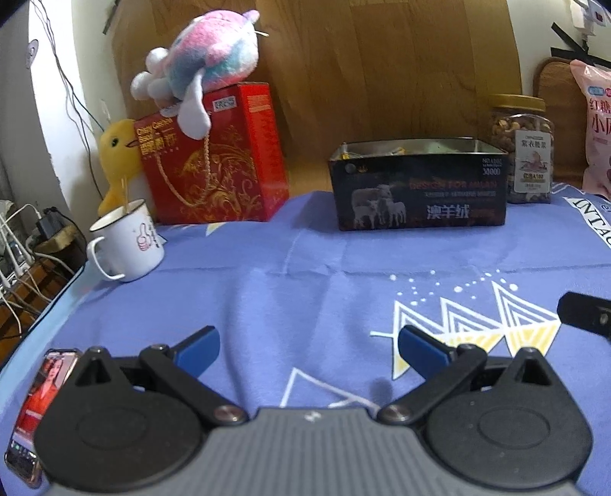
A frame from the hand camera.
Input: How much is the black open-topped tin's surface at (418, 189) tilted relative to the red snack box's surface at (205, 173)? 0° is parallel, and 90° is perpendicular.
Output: 1°.
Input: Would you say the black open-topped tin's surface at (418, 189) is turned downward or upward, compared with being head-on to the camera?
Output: Down.
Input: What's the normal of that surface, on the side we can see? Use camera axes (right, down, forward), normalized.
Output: x=-0.24, y=0.49, z=-0.84
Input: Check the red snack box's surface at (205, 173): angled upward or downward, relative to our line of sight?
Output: Down.
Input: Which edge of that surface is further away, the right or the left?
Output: Left.
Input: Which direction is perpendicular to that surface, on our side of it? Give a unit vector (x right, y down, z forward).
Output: x=-0.24, y=0.50, z=-0.84
